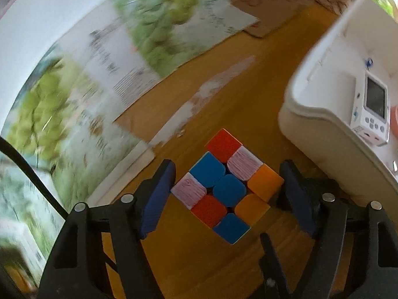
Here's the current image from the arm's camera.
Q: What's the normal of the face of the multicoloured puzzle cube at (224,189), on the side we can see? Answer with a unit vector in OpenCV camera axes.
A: x=-0.15, y=-0.17, z=-0.97
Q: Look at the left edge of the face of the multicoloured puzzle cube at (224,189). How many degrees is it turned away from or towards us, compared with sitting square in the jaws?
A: away from us by 1 degree
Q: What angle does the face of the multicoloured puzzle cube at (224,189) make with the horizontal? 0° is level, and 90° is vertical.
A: 2 degrees
